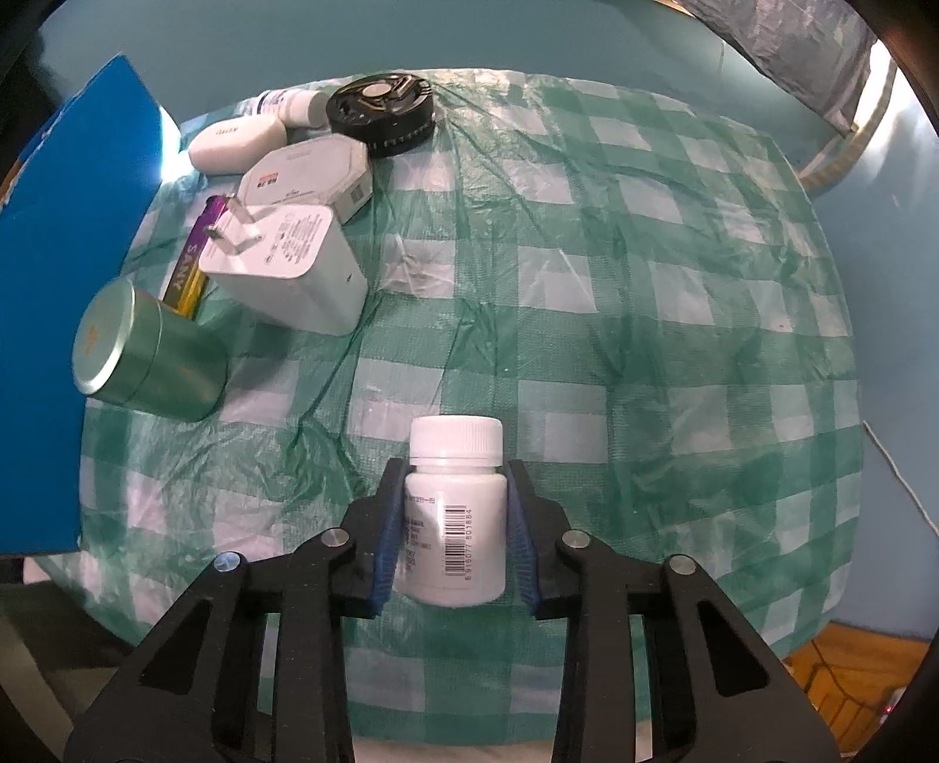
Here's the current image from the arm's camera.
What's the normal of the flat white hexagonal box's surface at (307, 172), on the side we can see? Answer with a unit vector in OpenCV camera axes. (0.03, -0.23, -0.97)
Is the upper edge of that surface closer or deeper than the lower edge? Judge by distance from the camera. deeper
